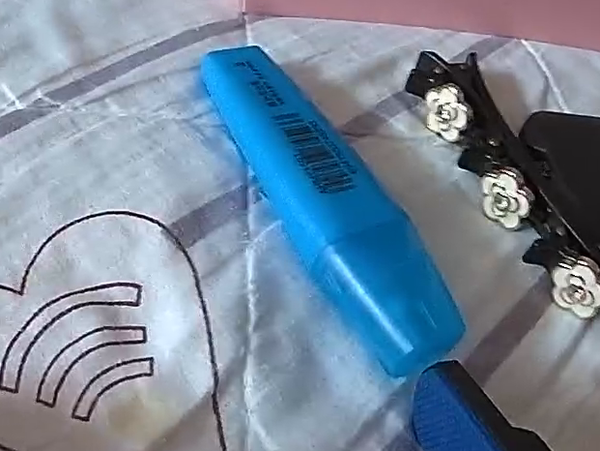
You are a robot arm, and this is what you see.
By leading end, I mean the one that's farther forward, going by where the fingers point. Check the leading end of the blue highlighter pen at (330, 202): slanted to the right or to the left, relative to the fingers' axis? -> left
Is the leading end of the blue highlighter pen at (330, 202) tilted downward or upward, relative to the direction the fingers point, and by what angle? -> 32° up
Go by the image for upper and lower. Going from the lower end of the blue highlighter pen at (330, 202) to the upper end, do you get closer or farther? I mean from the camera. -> farther
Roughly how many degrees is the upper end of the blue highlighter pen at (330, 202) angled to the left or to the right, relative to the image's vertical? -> 35° left
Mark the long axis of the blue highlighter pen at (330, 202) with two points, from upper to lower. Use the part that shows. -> (216, 47) and (436, 361)
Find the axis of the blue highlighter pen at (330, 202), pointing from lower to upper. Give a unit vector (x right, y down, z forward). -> [-0.48, -0.73, 0.50]
